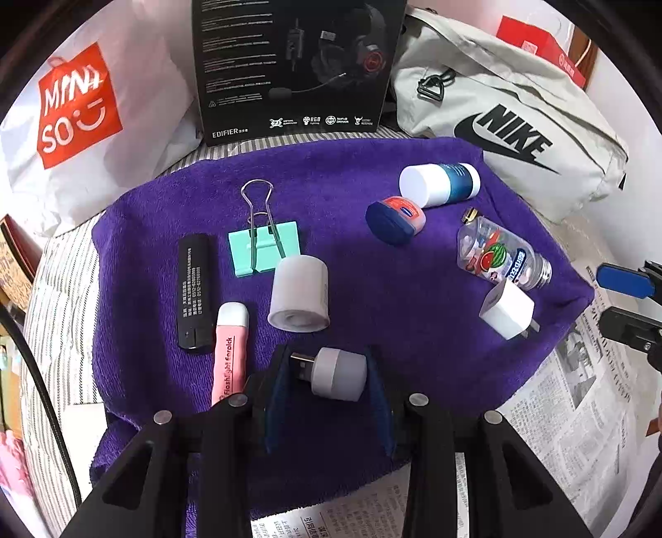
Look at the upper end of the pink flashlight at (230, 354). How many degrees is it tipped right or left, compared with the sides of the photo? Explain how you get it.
Ends: upper (235, 301); lower (227, 406)
Result: Right by 4°.
